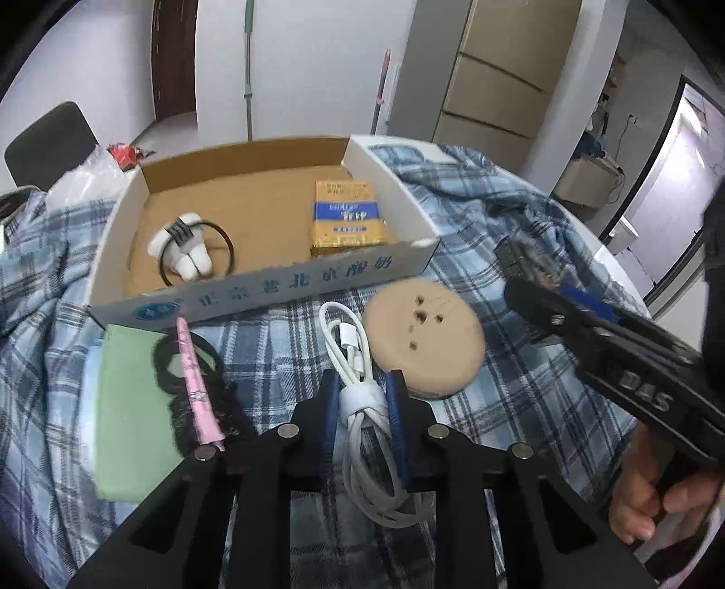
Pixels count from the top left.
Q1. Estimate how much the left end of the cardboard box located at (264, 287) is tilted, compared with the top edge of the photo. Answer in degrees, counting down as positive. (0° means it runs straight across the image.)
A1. 12

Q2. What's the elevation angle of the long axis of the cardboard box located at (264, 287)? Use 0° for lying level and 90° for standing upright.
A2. 1 degree.

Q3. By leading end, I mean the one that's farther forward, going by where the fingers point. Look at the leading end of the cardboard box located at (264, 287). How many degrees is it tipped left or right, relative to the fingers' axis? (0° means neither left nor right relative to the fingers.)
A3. 66 degrees right.

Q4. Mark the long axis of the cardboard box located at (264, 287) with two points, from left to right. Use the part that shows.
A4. (93, 328) and (442, 256)

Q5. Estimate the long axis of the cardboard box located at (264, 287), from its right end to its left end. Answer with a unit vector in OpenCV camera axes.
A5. (-0.90, 0.19, -0.38)

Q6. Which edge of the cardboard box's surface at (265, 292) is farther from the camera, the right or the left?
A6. The right edge.

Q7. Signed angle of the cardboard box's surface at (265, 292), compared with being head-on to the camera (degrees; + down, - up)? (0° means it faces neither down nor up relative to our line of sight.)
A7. 51

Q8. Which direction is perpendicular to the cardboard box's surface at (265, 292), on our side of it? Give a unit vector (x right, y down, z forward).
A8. (0.38, 0.77, -0.51)

